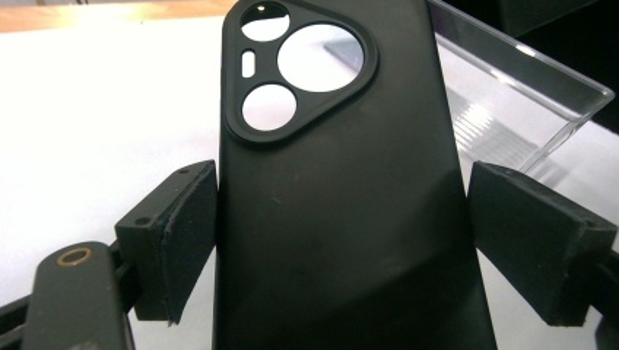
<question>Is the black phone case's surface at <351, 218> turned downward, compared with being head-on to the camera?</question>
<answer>no</answer>
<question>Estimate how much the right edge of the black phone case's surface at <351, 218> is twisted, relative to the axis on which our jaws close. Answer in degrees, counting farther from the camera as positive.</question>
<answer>-3</answer>
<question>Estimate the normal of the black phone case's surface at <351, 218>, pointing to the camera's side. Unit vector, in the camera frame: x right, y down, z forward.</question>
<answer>(-0.06, -0.27, -0.96)</answer>
